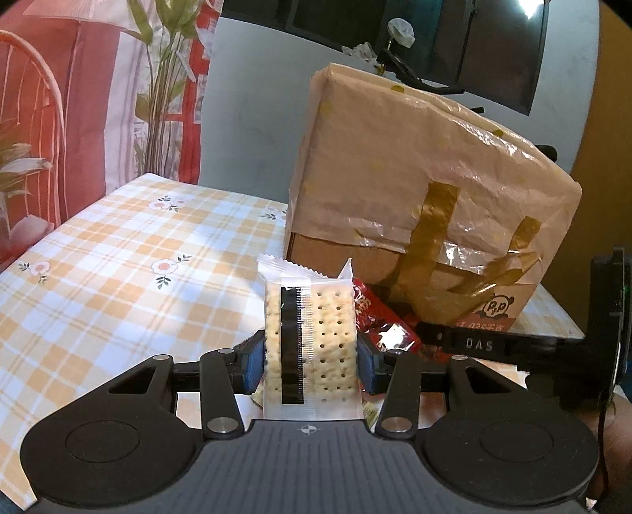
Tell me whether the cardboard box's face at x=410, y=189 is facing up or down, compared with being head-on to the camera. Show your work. Normal (right, down, forward): [0.01, 0.50, -0.87]
Result: Down
